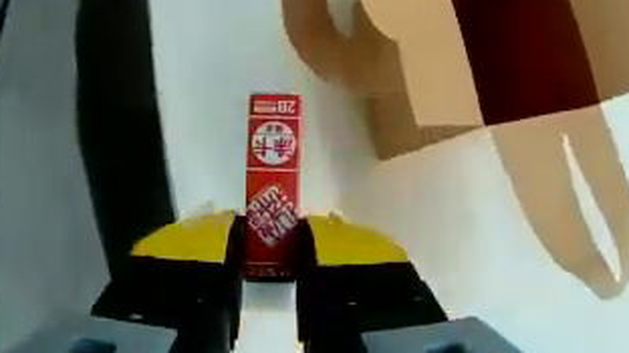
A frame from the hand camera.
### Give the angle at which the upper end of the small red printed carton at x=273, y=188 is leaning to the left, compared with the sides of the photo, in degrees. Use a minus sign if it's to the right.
-1

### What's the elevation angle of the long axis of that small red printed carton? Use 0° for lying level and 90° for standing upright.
1 deg

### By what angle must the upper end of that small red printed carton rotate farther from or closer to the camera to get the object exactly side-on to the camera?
Turn it closer to the camera by 6 deg

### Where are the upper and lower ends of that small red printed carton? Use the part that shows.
x=274, y=94 and x=271, y=281

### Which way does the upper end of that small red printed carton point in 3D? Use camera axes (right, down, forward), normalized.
x=-0.01, y=-0.99, z=0.12

